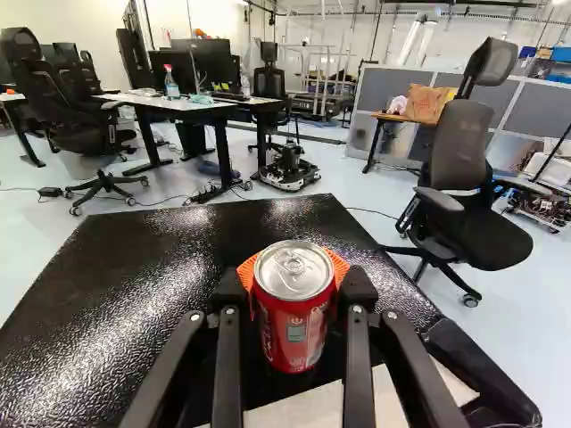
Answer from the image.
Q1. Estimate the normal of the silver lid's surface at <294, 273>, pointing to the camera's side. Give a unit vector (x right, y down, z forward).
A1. [0.04, -0.81, -0.59]

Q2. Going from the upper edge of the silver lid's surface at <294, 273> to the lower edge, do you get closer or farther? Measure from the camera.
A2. closer

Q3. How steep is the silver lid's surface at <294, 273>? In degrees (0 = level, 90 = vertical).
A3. 4 degrees

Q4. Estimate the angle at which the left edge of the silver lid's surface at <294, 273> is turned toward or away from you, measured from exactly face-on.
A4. 5 degrees toward

